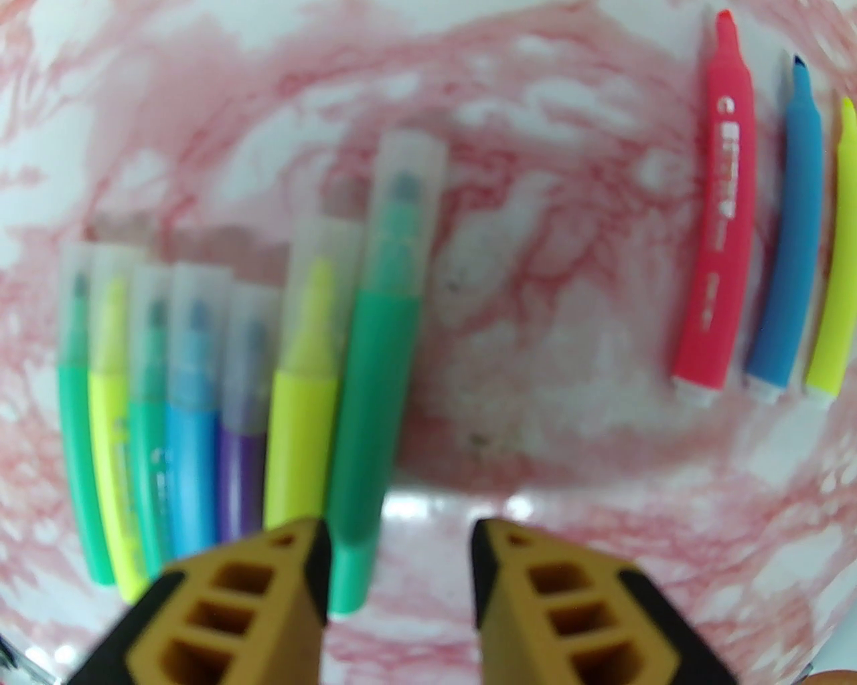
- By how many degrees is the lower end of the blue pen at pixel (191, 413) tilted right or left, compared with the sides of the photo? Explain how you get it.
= Ends: lower (195, 558); upper (203, 265)
Result: Left by 1°.
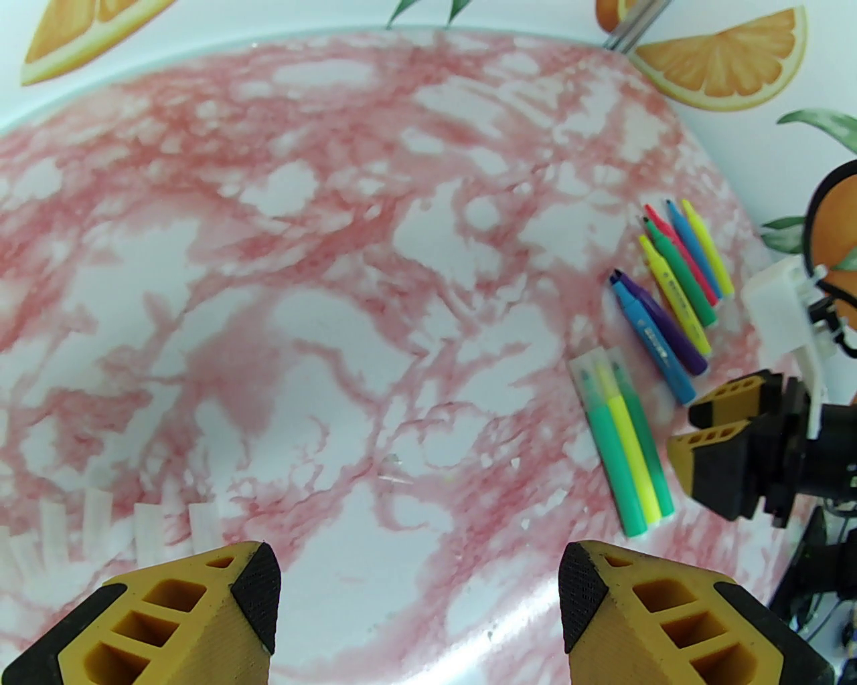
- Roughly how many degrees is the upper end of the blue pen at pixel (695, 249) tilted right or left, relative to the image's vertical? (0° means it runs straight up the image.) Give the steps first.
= Ends: upper (666, 200); lower (721, 299)
Result: Left by 29°.
